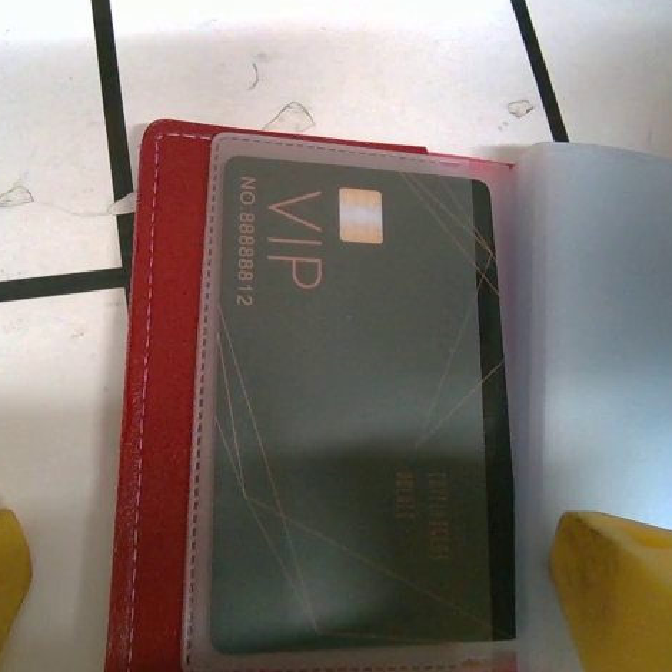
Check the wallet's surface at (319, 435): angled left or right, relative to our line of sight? right
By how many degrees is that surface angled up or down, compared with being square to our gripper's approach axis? 40° up
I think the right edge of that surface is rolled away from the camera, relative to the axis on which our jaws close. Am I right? yes
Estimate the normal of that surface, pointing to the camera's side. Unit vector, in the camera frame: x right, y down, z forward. x=0.23, y=-0.23, z=-0.95
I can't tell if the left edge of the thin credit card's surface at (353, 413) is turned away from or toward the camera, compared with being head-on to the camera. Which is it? toward
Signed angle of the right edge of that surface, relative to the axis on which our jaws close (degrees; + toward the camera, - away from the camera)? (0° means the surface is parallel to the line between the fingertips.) -9
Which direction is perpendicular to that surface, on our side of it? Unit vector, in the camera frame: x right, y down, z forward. x=0.25, y=-0.23, z=-0.94
